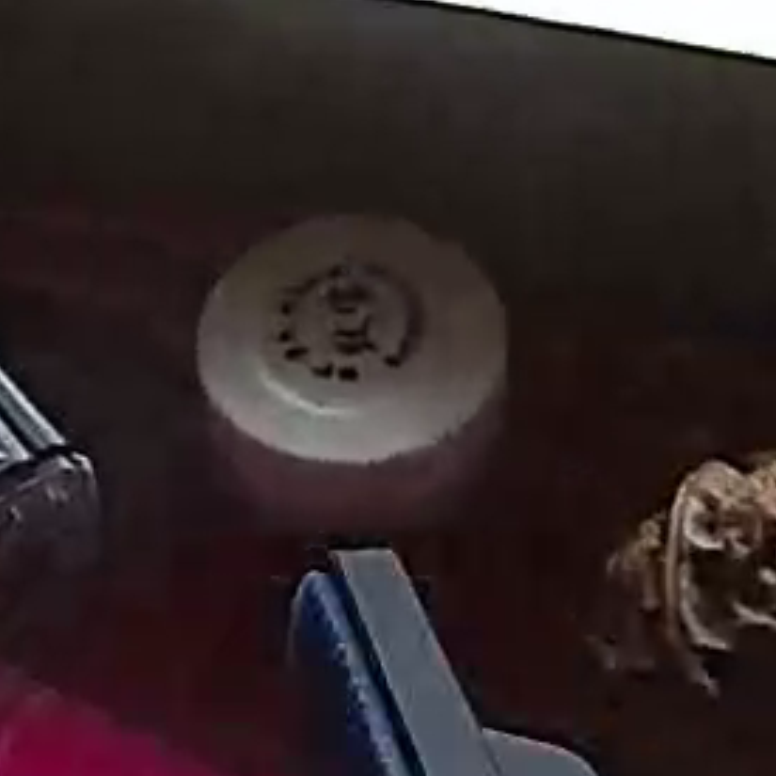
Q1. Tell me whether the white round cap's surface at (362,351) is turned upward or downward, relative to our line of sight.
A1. Up

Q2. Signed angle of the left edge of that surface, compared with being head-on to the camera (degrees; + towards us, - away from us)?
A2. -3

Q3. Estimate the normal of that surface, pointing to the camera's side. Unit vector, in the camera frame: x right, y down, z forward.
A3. [-0.03, -0.58, -0.81]

